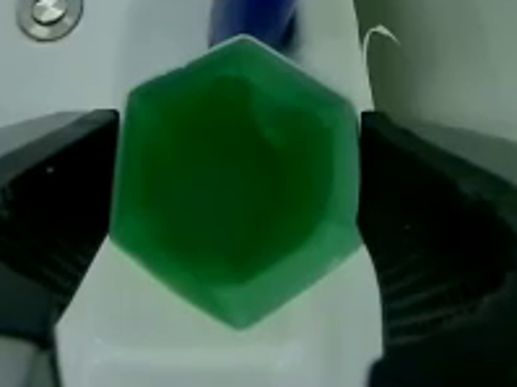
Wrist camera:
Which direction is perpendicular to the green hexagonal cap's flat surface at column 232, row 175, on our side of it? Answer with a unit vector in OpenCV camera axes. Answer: x=0.04, y=0.28, z=-0.96
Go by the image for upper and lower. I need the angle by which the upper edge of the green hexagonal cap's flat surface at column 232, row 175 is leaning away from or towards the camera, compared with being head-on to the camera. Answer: Towards by 14 deg
